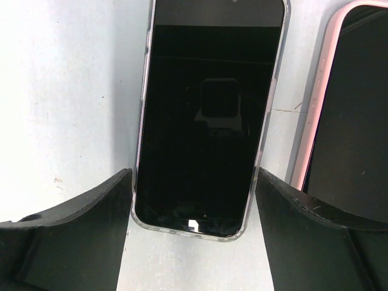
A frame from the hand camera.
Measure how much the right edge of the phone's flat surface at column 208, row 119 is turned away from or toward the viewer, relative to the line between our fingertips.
1 degree toward the viewer
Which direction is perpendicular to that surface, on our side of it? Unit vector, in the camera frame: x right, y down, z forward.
(-0.04, 0.20, -0.98)
